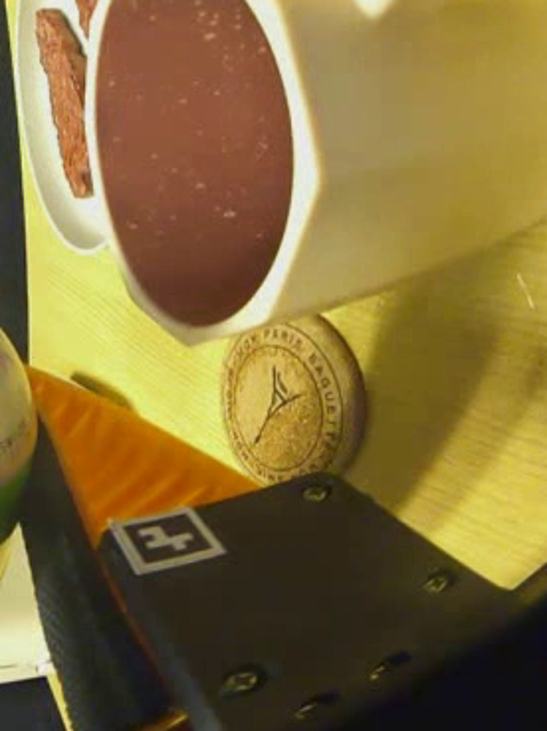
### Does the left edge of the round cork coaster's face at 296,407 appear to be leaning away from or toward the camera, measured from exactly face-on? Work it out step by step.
Normal (right, down, forward): [-0.78, 0.25, -0.58]
Result: Away from the camera

